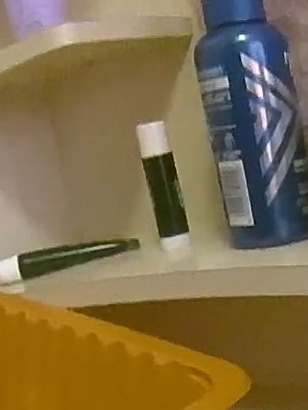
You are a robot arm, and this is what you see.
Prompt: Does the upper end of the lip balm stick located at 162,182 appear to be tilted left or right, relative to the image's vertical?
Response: Left

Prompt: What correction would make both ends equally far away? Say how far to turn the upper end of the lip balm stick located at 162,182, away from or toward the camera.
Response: Turn it away from the camera by 5 degrees

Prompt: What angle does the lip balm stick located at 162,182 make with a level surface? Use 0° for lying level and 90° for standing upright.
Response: 88 degrees

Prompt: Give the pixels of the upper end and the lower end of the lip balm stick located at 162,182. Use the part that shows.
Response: 148,121 and 176,244

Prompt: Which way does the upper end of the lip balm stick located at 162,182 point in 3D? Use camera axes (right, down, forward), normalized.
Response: [-0.24, -0.96, -0.11]

